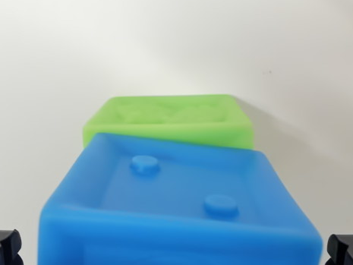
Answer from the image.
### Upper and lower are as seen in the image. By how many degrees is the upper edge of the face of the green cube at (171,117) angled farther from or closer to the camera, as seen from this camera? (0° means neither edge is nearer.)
farther by 75 degrees

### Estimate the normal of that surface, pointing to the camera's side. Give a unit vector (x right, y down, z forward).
[-0.02, -0.96, -0.29]

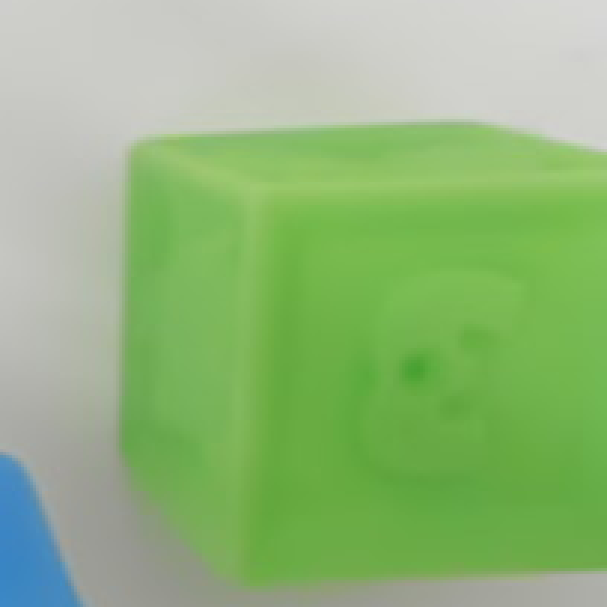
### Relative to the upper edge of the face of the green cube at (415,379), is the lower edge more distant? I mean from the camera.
yes

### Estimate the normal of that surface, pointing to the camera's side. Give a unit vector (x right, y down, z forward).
[0.36, 0.21, -0.91]

